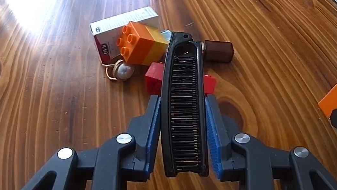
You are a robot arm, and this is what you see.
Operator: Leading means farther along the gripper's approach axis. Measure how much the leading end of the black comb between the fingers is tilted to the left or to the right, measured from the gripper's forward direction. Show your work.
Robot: Ends: upper <183, 31>; lower <183, 177>
Axis, lower to upper (right, down, forward): x=0.04, y=-0.90, z=0.44
Fingers: x=0.04, y=-0.47, z=0.88
Result: right by 1°
